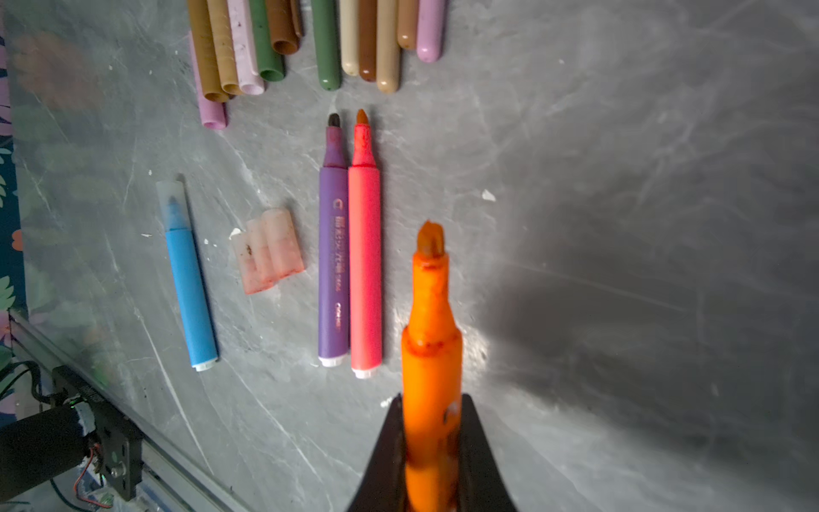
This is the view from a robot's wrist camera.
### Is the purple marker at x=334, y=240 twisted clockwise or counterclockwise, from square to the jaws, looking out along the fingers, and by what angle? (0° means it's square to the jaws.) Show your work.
Ends: upper x=333, y=113; lower x=335, y=366
Axis, lower to upper (right, down, forward): x=0.02, y=-0.99, z=-0.12
Fingers: x=0.04, y=-0.48, z=0.88
Result: 2° CW

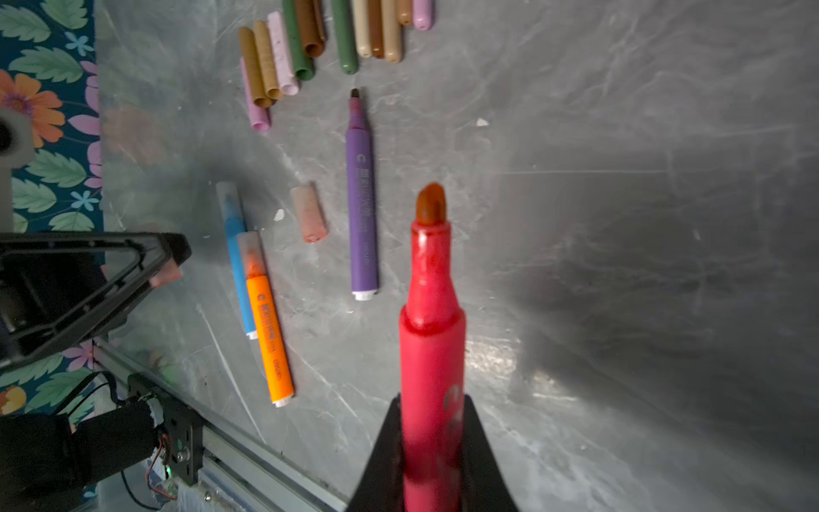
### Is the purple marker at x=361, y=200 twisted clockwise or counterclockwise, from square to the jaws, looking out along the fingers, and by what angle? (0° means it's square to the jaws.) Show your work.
Ends: upper x=356, y=89; lower x=366, y=300
Axis, lower to upper (right, down, forward): x=-0.05, y=-1.00, z=-0.03
Fingers: x=0.04, y=-0.48, z=0.88
Result: 3° CCW

